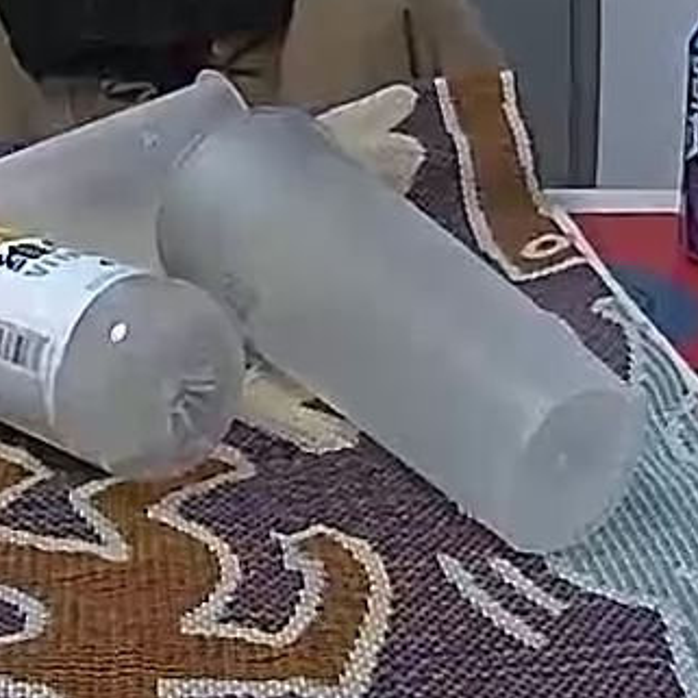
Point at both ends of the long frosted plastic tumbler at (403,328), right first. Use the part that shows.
(606,515) and (190,150)

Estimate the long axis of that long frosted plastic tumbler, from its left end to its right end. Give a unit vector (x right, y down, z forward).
(0.57, 0.52, -0.64)

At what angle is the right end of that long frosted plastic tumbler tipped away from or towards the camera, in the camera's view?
40° towards the camera.

